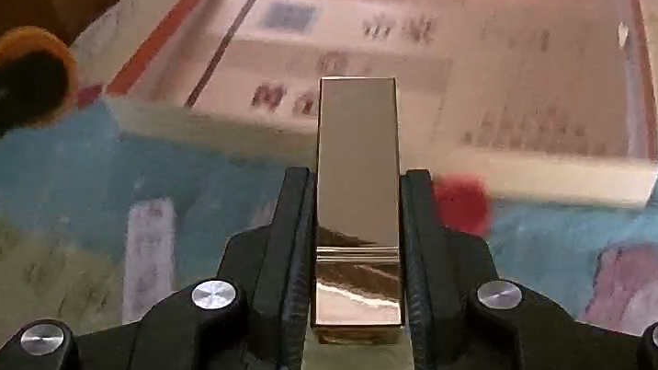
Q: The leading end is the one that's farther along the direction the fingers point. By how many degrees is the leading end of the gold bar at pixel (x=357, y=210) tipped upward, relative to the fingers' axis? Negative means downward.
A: 32
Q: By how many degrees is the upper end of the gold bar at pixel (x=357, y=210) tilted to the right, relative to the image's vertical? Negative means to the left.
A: -1
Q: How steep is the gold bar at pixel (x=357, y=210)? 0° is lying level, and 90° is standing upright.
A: 9°
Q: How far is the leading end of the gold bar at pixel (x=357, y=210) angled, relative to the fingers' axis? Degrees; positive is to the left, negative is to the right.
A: 1
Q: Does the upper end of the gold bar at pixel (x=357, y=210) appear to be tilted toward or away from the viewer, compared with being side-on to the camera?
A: away from the viewer
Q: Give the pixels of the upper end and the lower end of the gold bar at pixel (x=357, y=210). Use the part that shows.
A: (x=356, y=77) and (x=359, y=342)
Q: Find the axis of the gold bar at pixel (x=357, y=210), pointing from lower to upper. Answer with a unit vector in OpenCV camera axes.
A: (0.02, -0.88, 0.48)
